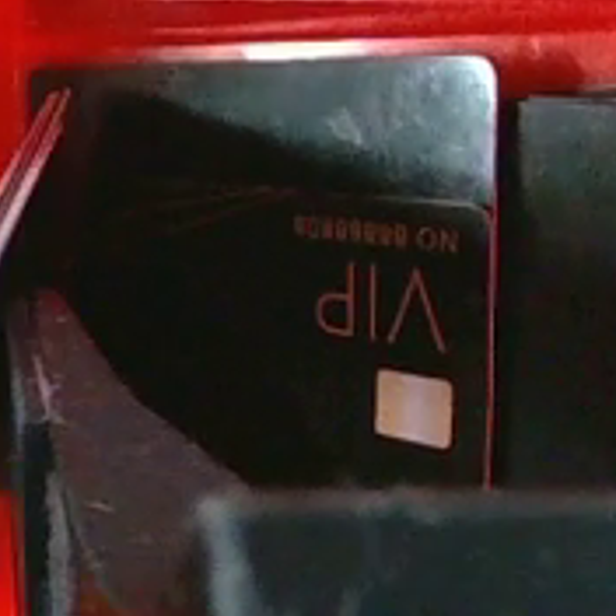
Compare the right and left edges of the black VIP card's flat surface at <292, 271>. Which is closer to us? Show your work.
Normal (right, down, forward): x=-0.49, y=0.06, z=-0.87
Result: the right edge
